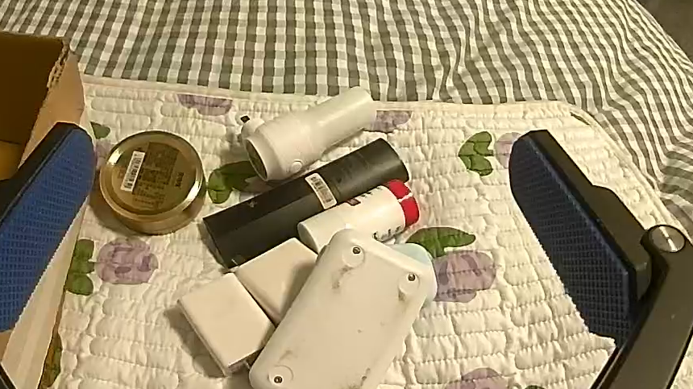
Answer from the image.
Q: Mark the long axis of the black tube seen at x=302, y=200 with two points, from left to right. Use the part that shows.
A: x=206, y=247 and x=396, y=148
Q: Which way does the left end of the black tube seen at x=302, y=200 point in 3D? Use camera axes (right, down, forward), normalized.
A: x=-0.82, y=0.47, z=-0.33
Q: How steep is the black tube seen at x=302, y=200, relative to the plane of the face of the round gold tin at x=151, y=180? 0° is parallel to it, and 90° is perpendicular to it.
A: 0 degrees
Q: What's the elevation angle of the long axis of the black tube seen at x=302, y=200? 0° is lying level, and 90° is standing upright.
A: 3 degrees
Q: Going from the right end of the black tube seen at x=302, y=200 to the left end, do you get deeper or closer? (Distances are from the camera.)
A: Closer
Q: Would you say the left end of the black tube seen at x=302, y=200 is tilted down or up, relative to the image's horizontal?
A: Down
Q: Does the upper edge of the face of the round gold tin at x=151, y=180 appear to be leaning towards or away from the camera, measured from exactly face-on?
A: Away from the camera
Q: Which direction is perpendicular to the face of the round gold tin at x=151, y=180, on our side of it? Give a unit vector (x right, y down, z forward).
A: x=0.09, y=-0.45, z=-0.89
